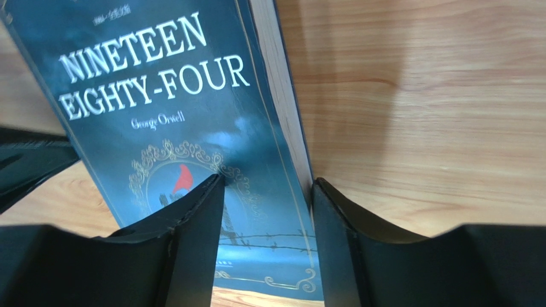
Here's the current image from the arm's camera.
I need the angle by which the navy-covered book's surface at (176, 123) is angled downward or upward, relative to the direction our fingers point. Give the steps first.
Normal (right, down, forward): (-0.26, 0.43, -0.86)
Fingers: (-0.01, -0.77, 0.63)
Result: 24° upward
